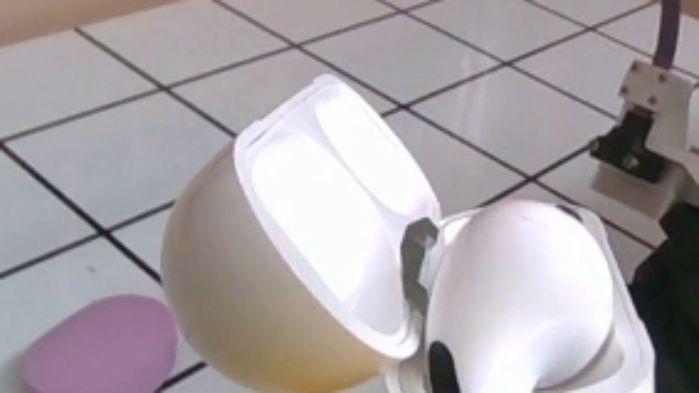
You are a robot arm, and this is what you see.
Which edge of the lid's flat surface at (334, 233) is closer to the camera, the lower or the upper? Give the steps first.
Normal (right, down, forward): x=0.72, y=-0.55, z=-0.42
Result: lower
